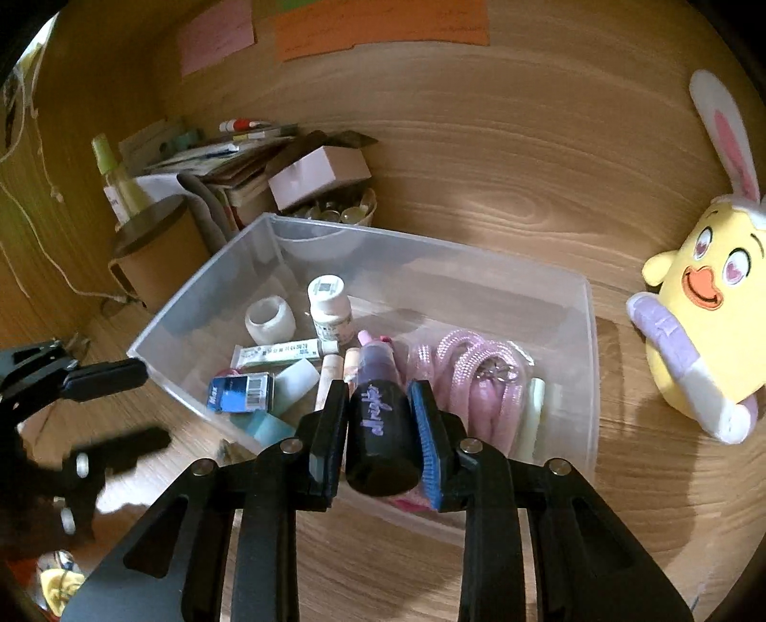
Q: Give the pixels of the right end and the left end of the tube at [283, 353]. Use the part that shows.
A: [338, 345] and [229, 361]
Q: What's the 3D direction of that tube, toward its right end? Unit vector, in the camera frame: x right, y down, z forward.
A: (0.99, -0.16, 0.01)
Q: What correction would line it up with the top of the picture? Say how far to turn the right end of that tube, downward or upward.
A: Turn it down by 8°
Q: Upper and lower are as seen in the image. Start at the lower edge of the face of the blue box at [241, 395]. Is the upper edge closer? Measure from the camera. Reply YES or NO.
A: NO
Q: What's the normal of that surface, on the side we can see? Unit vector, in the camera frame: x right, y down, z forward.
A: (-0.06, -0.60, -0.80)
